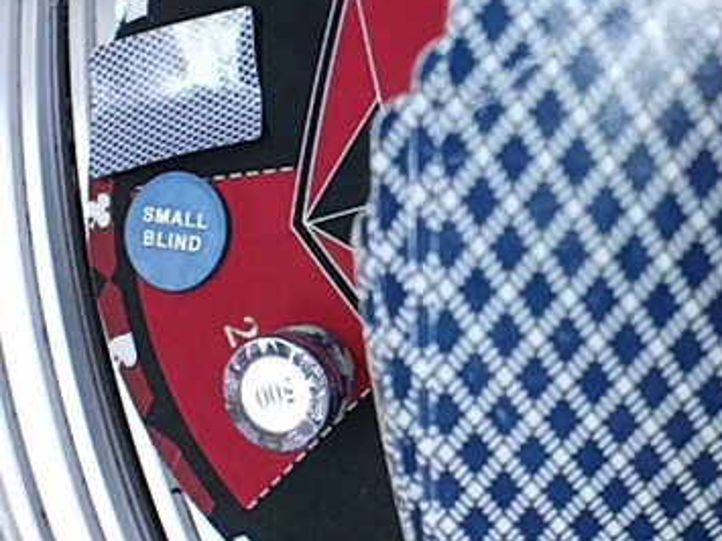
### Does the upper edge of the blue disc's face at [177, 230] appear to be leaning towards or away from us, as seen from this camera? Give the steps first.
Normal (right, down, forward): [-0.16, -0.09, -0.98]
Result: away from us

